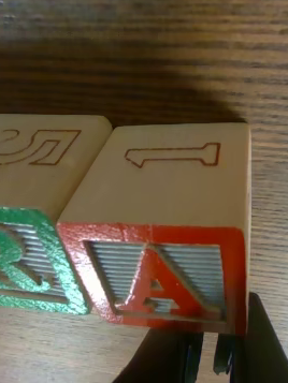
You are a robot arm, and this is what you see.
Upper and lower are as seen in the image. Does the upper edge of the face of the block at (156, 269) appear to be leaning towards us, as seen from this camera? Yep
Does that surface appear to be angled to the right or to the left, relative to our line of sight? Left
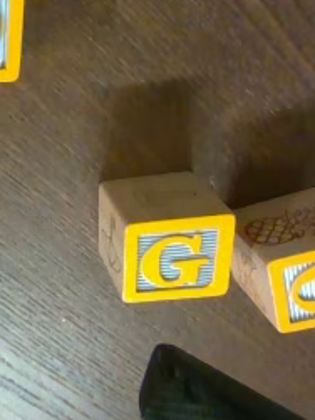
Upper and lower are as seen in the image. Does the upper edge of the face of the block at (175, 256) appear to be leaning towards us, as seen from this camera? Yep
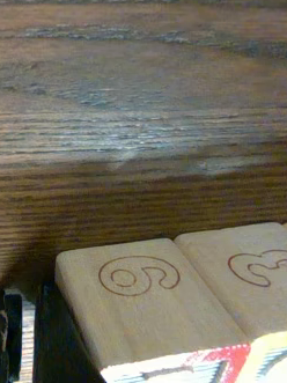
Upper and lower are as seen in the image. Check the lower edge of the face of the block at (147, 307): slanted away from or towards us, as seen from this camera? Towards
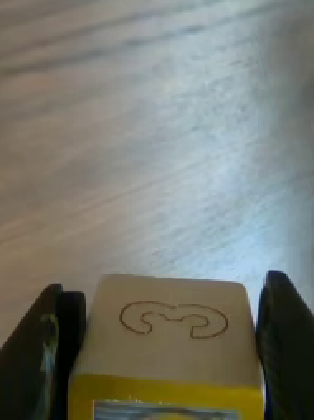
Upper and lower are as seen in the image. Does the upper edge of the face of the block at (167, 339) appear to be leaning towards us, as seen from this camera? Nope
